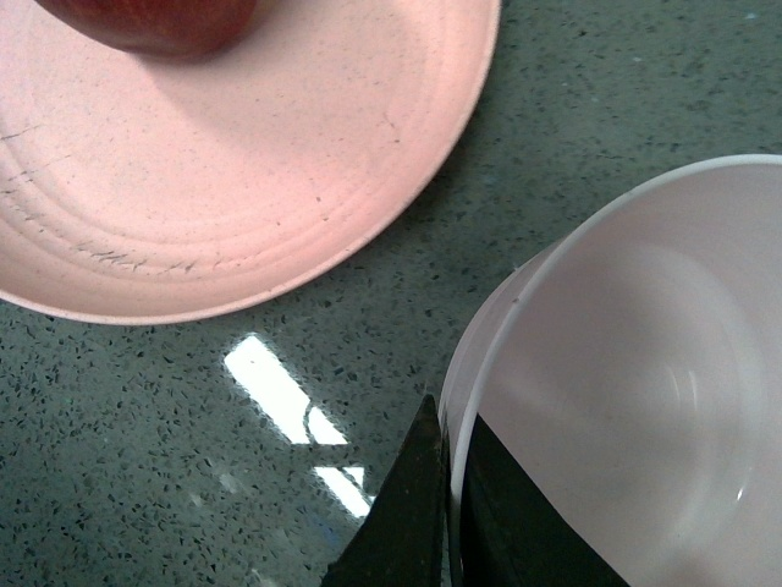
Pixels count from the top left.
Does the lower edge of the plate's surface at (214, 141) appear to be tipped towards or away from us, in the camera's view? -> Towards.
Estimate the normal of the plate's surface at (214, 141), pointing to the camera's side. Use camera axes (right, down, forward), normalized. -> x=-0.05, y=-0.18, z=-0.98
